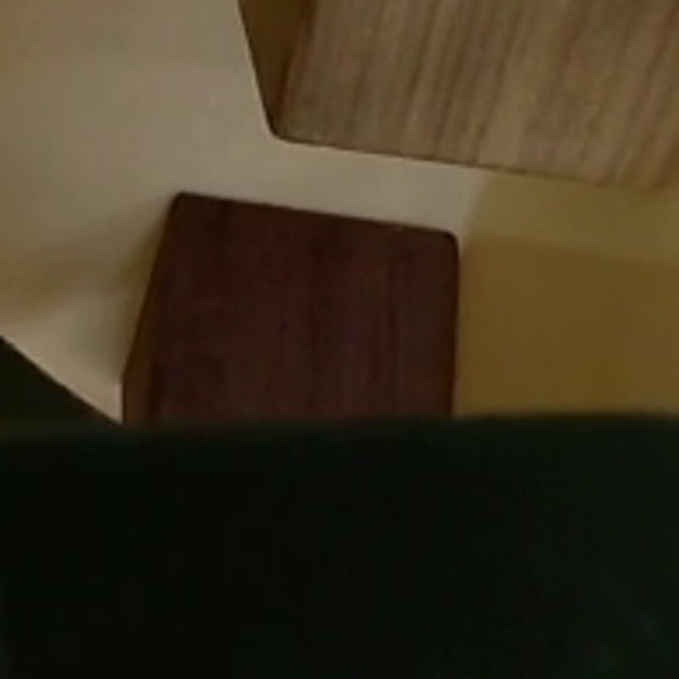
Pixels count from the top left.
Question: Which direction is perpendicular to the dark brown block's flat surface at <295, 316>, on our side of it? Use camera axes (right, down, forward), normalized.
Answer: (0.14, -0.42, -0.89)

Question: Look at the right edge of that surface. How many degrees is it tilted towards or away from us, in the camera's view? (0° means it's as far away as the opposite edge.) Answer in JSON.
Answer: {"direction": "away", "degrees": 8}

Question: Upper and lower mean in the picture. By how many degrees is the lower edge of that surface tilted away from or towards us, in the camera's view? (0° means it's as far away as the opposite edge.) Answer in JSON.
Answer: {"direction": "towards", "degrees": 26}

